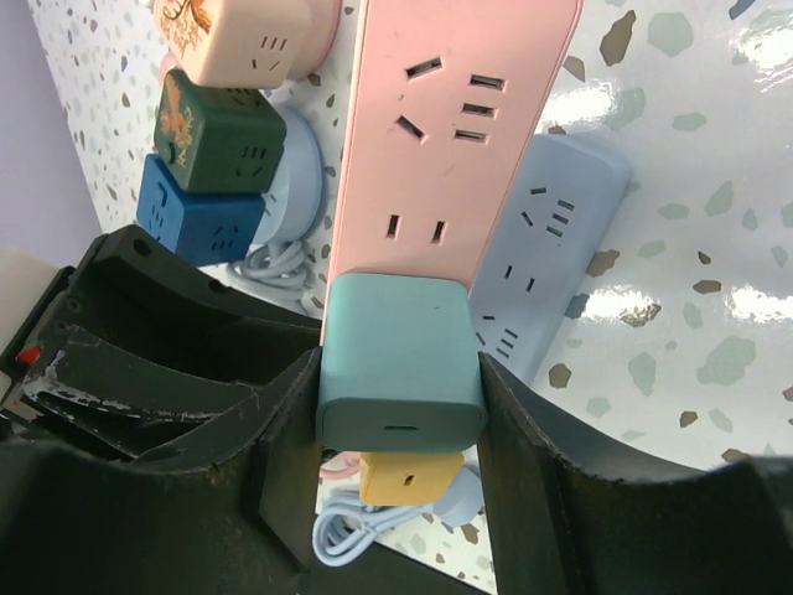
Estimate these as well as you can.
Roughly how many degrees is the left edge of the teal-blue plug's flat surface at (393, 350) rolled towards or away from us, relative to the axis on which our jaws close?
Towards by 7°.
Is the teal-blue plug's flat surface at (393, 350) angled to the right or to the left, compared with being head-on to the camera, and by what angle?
Right by 8°.
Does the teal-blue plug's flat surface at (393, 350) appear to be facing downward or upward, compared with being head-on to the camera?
Up.
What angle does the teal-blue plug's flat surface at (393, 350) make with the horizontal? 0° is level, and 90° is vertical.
75°.
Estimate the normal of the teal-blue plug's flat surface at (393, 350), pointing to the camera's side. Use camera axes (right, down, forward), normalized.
x=0.11, y=-0.67, z=-0.73
